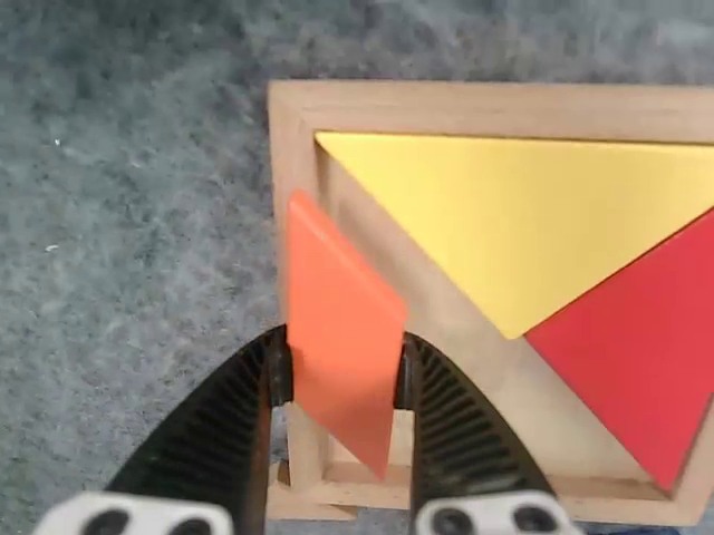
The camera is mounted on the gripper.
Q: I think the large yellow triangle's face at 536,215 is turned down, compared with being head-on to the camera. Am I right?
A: yes
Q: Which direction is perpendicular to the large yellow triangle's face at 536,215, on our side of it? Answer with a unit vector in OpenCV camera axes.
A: (-0.03, 0.46, -0.89)
